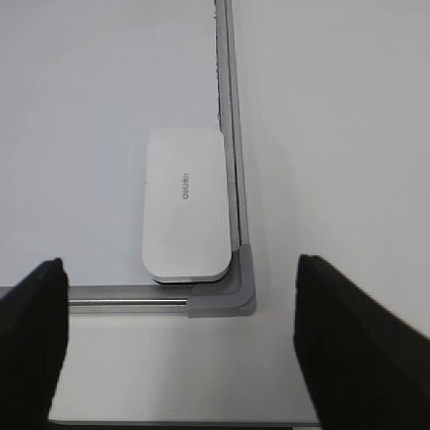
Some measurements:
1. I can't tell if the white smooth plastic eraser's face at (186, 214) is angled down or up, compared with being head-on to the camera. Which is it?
Up.
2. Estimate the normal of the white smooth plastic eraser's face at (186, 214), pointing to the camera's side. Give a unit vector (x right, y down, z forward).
(0.01, -0.52, -0.85)
